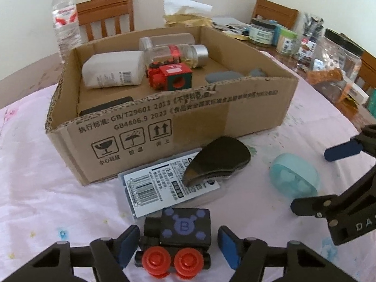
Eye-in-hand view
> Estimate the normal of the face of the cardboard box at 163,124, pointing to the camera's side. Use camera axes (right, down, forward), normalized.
(0.40, 0.66, -0.64)
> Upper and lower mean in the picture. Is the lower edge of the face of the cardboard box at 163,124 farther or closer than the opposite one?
farther
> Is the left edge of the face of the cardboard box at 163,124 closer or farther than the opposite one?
closer
